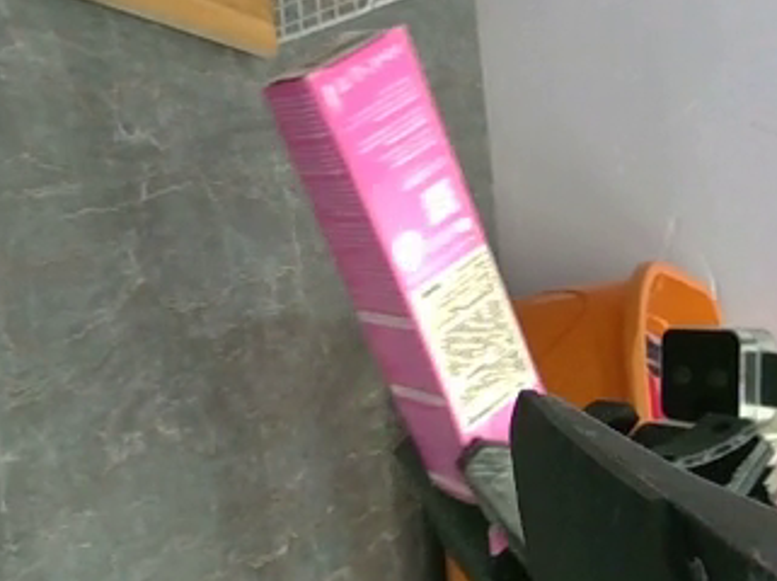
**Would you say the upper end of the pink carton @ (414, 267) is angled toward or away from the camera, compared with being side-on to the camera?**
Toward the camera

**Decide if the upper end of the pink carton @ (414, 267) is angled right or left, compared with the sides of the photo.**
Left

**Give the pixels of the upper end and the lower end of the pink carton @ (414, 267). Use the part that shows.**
(331, 45) and (497, 491)

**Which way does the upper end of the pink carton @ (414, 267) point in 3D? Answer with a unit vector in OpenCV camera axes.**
(-0.33, -0.87, -0.37)

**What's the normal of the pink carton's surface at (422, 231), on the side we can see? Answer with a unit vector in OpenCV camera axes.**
(0.59, 0.09, -0.80)

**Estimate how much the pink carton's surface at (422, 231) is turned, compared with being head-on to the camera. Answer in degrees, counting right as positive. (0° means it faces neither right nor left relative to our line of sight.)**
38

